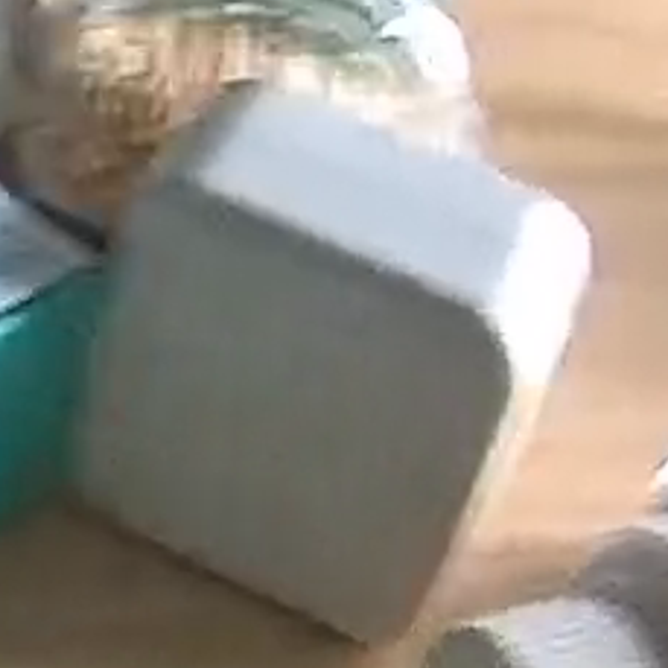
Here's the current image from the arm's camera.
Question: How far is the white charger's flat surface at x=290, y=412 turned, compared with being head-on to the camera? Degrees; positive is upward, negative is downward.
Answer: -31

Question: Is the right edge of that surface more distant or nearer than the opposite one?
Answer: Nearer.

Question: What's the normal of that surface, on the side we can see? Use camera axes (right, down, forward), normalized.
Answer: x=-0.28, y=0.46, z=-0.84

